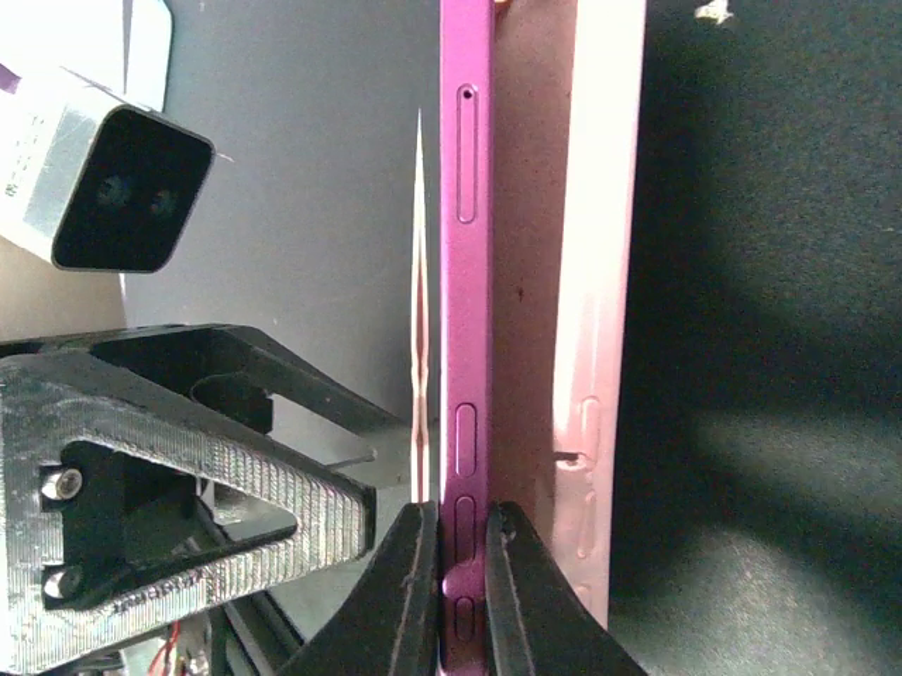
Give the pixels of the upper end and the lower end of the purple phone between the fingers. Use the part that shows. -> (471, 0) and (461, 673)
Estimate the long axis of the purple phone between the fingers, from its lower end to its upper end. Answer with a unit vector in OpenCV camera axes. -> [0.01, -1.00, -0.07]
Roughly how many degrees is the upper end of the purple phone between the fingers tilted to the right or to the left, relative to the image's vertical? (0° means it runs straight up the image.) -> To the right by 1°.
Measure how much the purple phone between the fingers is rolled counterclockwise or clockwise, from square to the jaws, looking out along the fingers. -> Clockwise by 1°.
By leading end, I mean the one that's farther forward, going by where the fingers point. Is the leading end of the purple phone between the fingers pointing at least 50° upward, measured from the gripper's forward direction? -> Yes.
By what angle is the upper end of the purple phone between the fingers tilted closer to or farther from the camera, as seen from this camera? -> Closer to the camera by 5°.
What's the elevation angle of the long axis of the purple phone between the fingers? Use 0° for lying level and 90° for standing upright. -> 0°.
